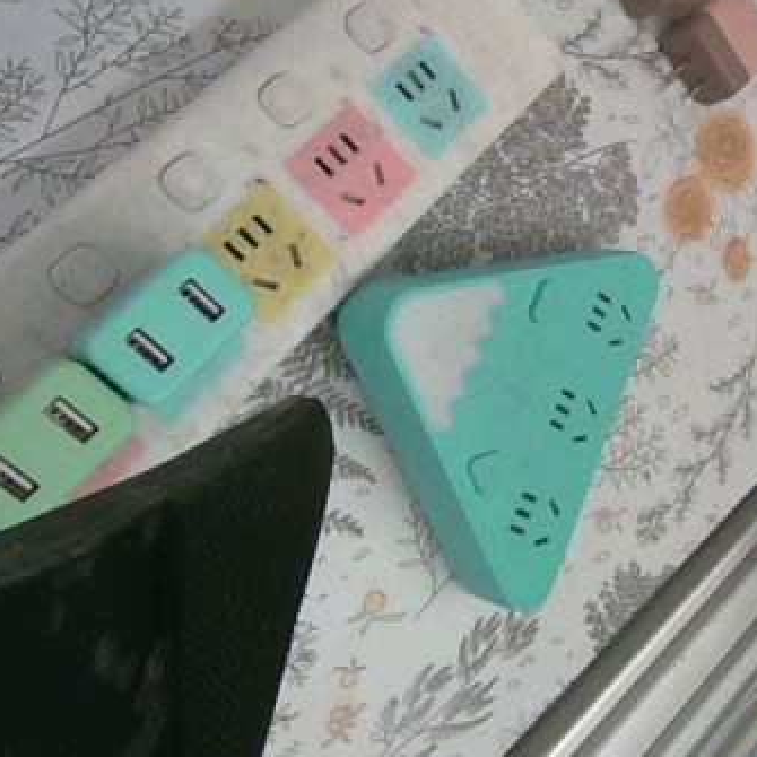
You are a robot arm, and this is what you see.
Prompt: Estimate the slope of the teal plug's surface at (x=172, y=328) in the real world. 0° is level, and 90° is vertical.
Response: 1 deg

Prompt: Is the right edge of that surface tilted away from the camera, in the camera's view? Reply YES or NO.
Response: YES

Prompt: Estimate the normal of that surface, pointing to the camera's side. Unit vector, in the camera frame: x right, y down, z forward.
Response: x=0.37, y=0.01, z=-0.93

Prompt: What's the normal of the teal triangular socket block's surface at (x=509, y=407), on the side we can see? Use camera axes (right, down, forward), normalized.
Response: x=0.51, y=0.10, z=-0.85

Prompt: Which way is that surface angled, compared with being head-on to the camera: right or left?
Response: right

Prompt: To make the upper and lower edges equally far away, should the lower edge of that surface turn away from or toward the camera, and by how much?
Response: turn it toward the camera by 9 deg

